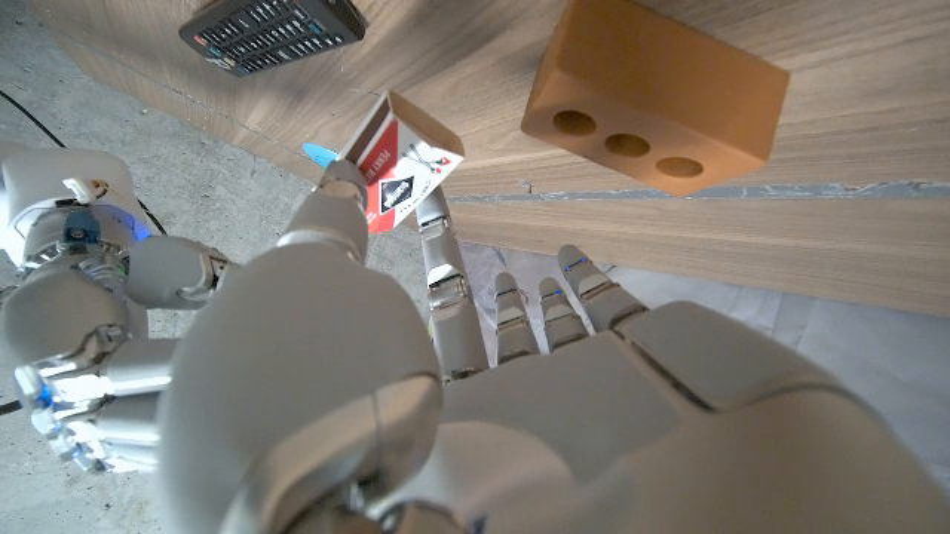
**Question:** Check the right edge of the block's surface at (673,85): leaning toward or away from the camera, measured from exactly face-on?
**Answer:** away

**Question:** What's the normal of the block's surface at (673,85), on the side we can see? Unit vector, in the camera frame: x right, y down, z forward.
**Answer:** [0.10, -0.01, -0.99]

